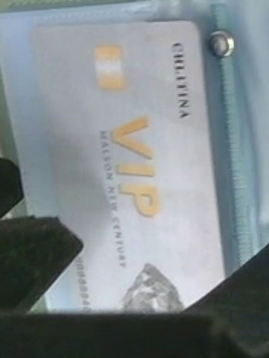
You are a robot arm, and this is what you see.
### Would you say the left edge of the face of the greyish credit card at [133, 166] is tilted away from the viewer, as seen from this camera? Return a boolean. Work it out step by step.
Normal (right, down, forward): (-0.63, 0.25, -0.74)
Result: True

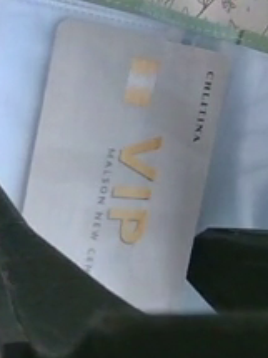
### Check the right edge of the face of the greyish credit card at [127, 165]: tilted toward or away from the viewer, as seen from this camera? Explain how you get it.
Normal (right, down, forward): (0.66, 0.22, -0.72)
Result: Away from the viewer

